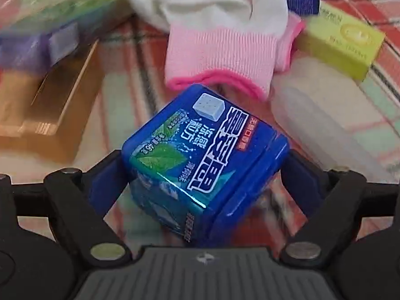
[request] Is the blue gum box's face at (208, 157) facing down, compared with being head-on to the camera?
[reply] No.
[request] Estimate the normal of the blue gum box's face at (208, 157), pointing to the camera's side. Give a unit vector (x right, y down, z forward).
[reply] (0.07, -0.57, -0.82)
